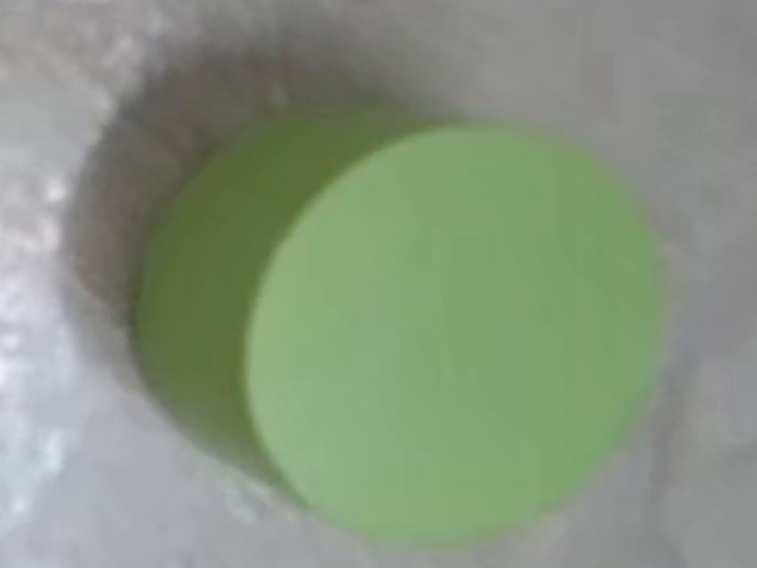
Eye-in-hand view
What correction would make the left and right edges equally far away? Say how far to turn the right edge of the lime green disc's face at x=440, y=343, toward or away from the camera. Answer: turn it toward the camera by 35°
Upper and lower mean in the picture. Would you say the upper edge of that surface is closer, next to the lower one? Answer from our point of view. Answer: yep
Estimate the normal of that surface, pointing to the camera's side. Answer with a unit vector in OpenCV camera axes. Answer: (0.55, 0.19, -0.82)
